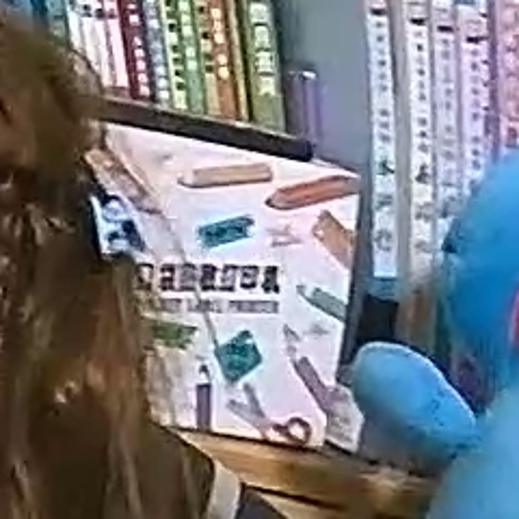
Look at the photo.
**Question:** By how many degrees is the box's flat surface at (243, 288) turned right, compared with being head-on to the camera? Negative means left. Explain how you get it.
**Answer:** Normal (right, down, forward): (0.42, 0.15, -0.89)
Result: 25

